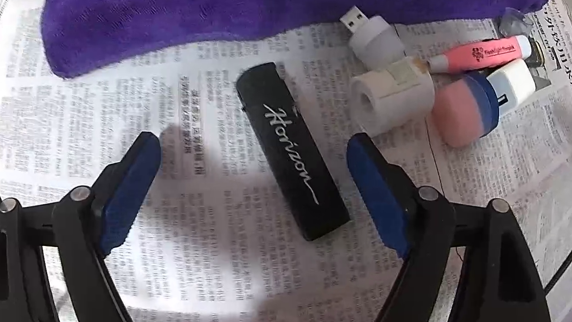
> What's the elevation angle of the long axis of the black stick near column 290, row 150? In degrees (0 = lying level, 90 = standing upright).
0 degrees
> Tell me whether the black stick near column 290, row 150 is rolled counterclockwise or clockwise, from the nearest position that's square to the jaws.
CCW
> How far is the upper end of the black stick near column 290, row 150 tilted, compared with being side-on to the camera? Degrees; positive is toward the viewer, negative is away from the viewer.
-5
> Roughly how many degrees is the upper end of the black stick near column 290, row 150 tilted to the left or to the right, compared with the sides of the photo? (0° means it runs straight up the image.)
26 degrees left
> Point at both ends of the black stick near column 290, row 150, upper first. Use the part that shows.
column 251, row 67 and column 330, row 233
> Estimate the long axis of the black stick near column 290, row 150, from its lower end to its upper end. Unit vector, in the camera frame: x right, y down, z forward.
[-0.42, -0.90, 0.05]
